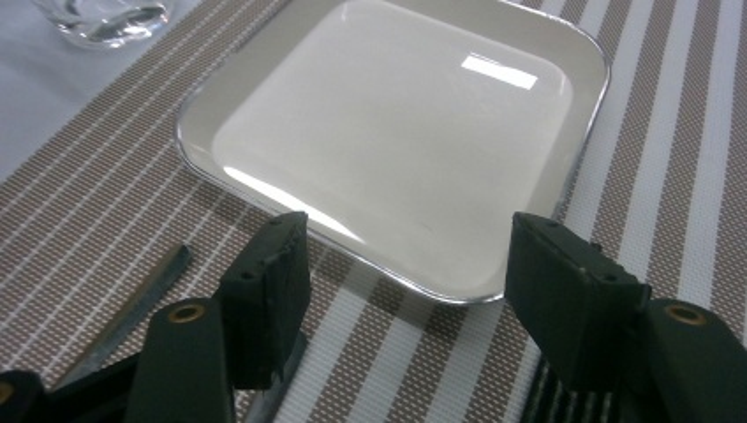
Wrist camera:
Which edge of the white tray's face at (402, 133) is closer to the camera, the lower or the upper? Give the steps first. Normal (right, down, forward): (0.00, -0.44, -0.90)
Result: Lower.
